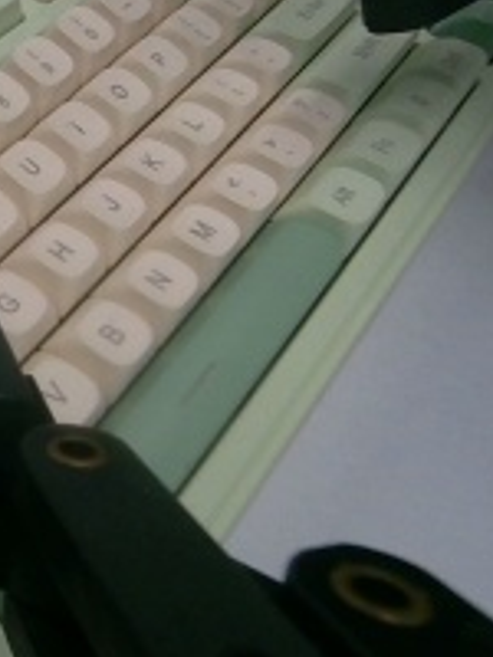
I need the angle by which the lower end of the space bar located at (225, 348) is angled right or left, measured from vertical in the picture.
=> left by 38°
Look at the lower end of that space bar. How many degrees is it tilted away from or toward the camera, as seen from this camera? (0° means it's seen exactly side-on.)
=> toward by 43°
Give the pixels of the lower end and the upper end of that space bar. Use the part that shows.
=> (136, 462) and (323, 222)
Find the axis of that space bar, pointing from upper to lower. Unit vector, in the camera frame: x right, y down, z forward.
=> x=-0.41, y=0.60, z=-0.68
